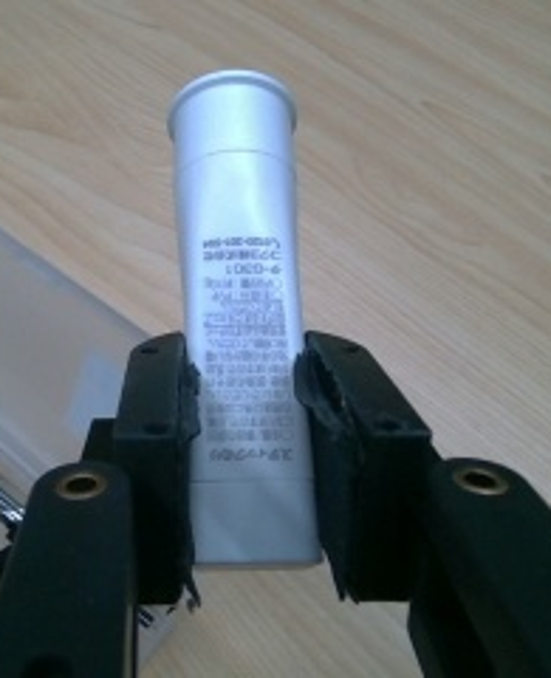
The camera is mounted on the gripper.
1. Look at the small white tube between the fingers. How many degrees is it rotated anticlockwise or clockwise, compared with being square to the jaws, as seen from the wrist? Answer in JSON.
{"direction": "anticlockwise", "degrees": 2}
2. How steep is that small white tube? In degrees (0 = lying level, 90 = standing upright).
15 degrees.
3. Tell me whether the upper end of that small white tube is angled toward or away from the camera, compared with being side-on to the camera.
Away.
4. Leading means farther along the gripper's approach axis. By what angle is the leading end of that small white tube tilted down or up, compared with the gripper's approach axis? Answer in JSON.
{"direction": "up", "degrees": 55}
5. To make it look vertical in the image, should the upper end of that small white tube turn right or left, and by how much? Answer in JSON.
{"turn": "right", "degrees": 3}
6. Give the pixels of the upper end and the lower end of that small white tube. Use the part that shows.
(x=229, y=71) and (x=258, y=565)
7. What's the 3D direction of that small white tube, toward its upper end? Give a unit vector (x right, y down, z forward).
(-0.07, -0.96, 0.28)
